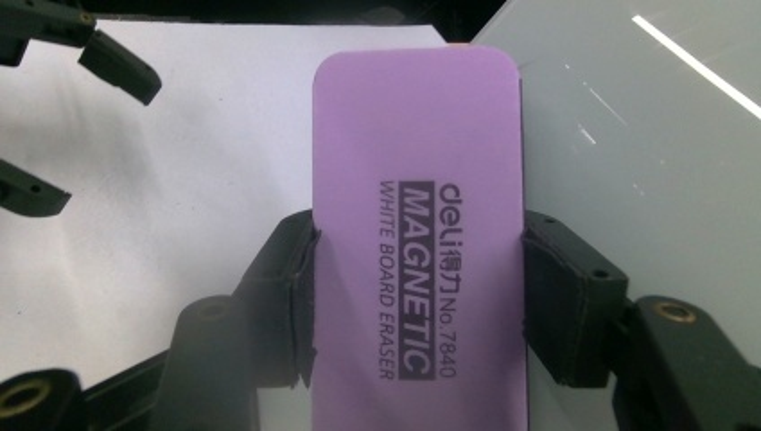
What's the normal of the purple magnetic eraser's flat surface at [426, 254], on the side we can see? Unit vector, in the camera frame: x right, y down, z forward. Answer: (-0.09, -0.04, -1.00)
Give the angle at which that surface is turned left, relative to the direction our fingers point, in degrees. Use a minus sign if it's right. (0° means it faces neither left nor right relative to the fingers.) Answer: 6
